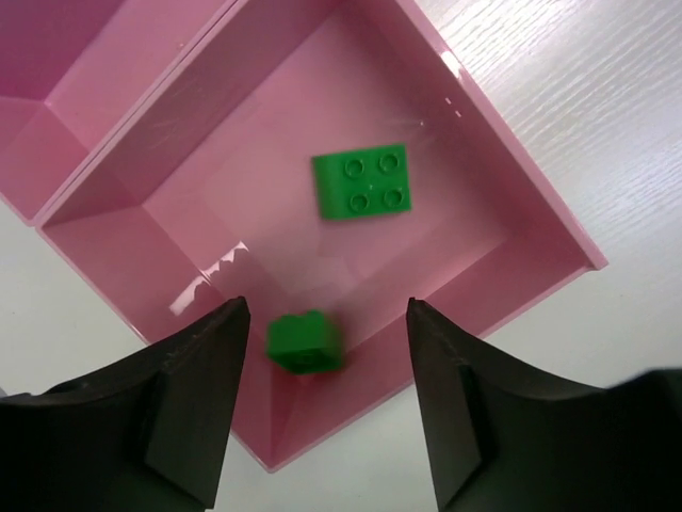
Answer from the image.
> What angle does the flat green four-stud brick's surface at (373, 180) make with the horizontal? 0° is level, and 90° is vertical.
5°
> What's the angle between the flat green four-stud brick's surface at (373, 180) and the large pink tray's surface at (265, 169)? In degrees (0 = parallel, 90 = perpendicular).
5°
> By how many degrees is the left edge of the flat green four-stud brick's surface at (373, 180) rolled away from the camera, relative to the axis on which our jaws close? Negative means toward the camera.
8
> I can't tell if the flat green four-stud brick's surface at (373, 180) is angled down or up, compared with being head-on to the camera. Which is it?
Down
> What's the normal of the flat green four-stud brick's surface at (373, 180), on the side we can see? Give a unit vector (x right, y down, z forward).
x=-0.15, y=0.36, z=-0.92
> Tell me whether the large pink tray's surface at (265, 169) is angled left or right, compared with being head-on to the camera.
Left
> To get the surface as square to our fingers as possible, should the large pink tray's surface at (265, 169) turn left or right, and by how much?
Turn it 10° right
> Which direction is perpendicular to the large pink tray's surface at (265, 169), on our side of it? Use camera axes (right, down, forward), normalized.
x=-0.15, y=0.27, z=-0.95
